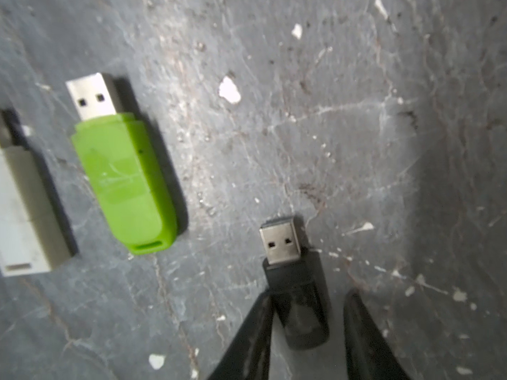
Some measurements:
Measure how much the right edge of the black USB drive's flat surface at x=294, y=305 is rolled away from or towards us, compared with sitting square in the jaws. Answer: towards by 3 degrees
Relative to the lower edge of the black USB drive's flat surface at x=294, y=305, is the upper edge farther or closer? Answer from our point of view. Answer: closer
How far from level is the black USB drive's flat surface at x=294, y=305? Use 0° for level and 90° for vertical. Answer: 3 degrees
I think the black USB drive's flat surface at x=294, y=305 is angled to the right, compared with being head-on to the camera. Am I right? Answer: no
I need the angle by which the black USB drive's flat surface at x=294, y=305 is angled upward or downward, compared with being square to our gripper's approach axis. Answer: up by 13 degrees
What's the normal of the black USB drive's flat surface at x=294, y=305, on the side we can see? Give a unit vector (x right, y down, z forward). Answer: x=-0.28, y=0.30, z=-0.91
